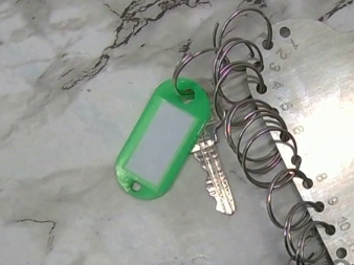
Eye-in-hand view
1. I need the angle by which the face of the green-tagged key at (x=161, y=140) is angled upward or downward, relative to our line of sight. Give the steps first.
Normal (right, down, forward): [-0.19, -0.25, -0.95]
Result: 14° upward
